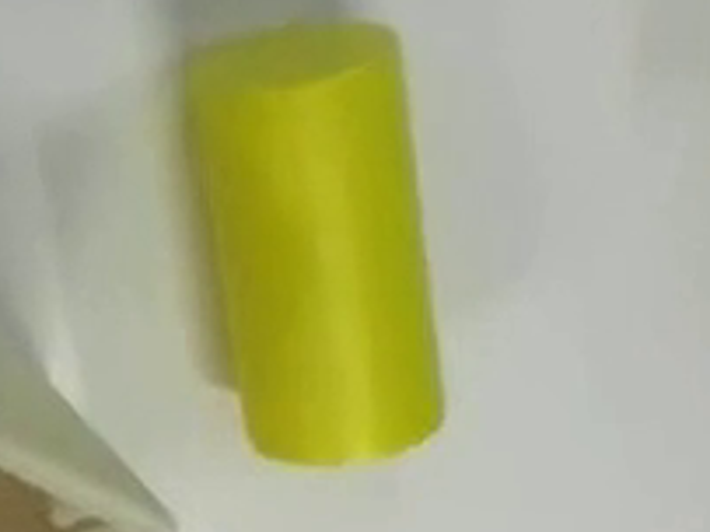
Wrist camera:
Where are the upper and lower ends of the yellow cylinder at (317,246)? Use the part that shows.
(283,27) and (351,463)

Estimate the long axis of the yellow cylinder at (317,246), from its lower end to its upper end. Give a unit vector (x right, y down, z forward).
[-0.14, -0.93, -0.32]

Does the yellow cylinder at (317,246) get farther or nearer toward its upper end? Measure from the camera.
Nearer.

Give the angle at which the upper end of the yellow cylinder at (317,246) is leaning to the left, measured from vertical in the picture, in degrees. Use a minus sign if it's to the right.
9

